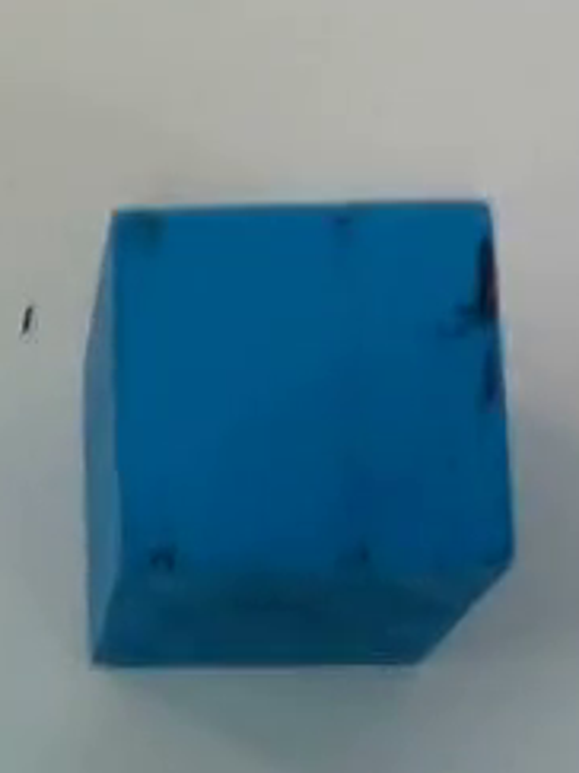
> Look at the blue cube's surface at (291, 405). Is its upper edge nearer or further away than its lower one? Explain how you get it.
Normal (right, down, forward): x=0.16, y=-0.40, z=-0.90
Result: further away
